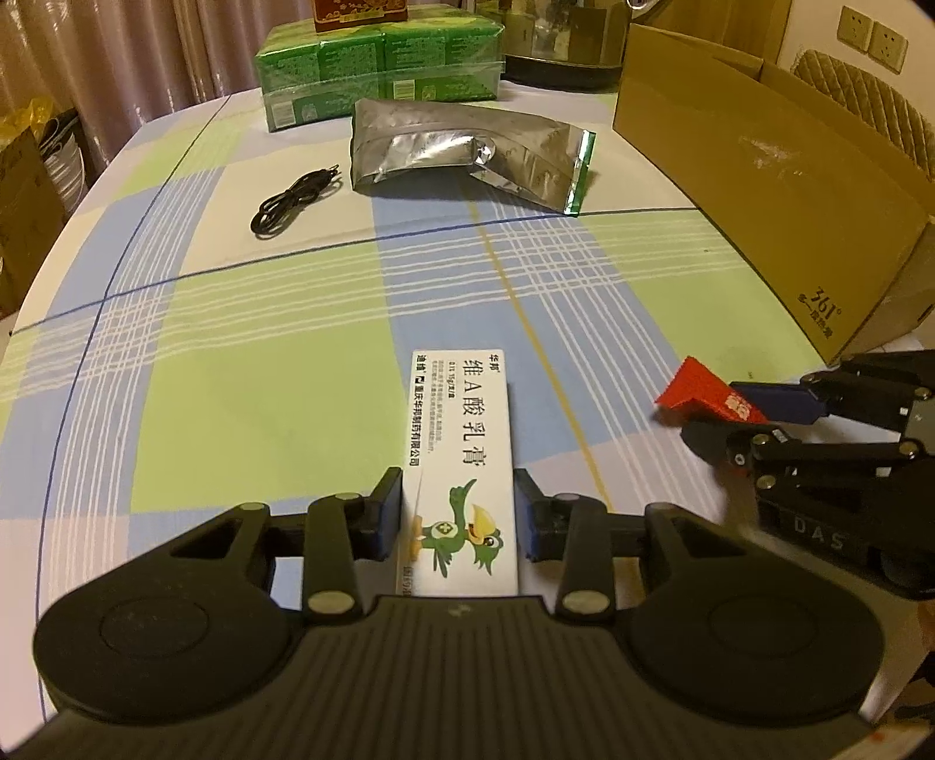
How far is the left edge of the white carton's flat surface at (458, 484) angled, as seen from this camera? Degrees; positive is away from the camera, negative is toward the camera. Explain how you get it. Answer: Normal (right, down, forward): x=0.00, y=-0.60, z=-0.80
Result: 1
